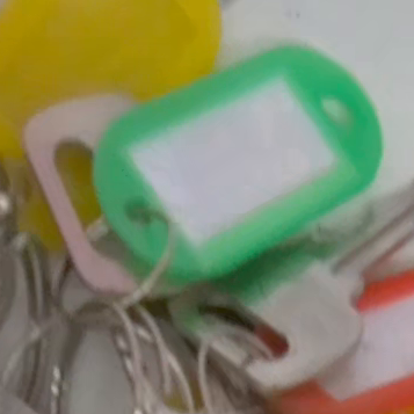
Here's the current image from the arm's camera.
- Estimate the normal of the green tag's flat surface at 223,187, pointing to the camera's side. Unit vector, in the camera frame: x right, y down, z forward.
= [0.28, -0.61, -0.75]
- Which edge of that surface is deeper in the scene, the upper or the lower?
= The upper edge
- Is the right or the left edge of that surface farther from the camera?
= The right edge
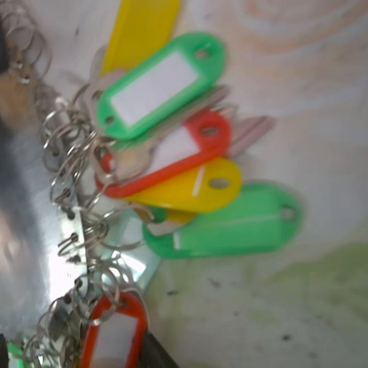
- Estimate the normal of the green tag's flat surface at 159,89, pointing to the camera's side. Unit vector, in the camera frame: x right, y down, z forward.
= [0.17, -0.20, -0.96]
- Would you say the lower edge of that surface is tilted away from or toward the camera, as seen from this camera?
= Toward the camera
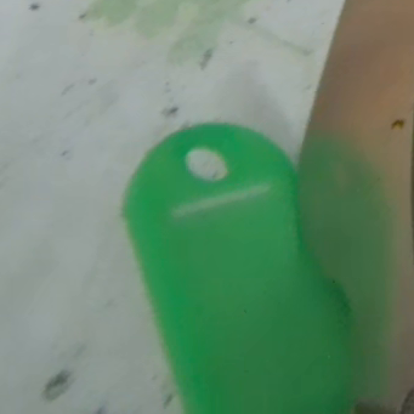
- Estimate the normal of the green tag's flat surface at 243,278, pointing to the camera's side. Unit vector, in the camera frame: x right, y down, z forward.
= [0.37, -0.45, -0.81]
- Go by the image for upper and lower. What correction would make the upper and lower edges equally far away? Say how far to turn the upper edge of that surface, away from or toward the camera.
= Turn it 27° toward the camera
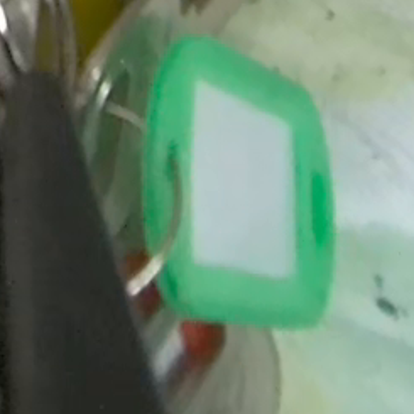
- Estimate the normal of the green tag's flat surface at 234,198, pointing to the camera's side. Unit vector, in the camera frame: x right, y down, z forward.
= [0.55, 0.02, -0.83]
